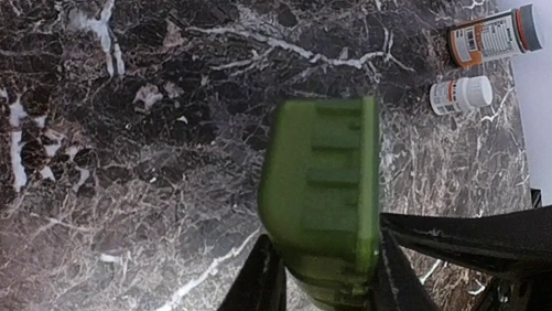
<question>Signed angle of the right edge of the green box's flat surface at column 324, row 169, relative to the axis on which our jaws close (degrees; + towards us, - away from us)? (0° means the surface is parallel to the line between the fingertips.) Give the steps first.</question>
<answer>Normal (right, down, forward): (-0.24, -0.48, -0.84)
Line between the fingertips: (0.99, 0.00, -0.13)
Result: 8</answer>
